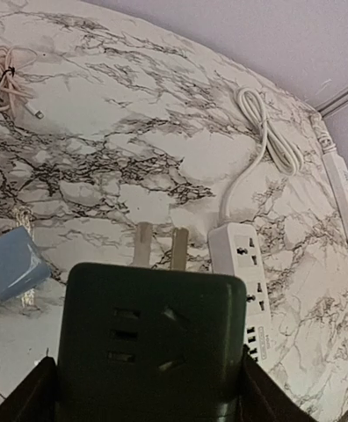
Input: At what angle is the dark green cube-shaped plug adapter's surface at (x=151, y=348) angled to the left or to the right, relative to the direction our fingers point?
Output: to the left by 4°
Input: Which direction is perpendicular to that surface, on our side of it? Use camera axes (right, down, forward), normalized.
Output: (0.03, -0.34, -0.94)
